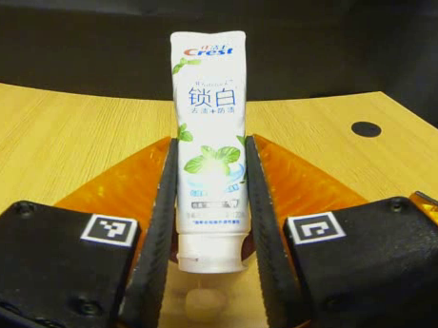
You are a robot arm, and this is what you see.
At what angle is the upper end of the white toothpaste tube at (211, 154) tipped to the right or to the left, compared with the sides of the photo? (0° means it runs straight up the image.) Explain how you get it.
Ends: upper (208, 32); lower (215, 272)
Result: to the left by 1 deg
